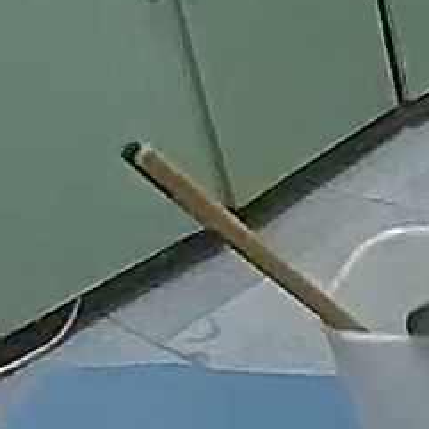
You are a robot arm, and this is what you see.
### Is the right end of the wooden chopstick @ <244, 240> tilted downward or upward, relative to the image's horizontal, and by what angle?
40° down

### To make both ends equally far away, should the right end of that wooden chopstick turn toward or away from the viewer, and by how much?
turn it 27° toward the viewer

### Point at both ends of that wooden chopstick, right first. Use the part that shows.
<362, 336> and <128, 143>

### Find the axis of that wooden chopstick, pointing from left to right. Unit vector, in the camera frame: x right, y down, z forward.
x=0.71, y=0.58, z=0.41

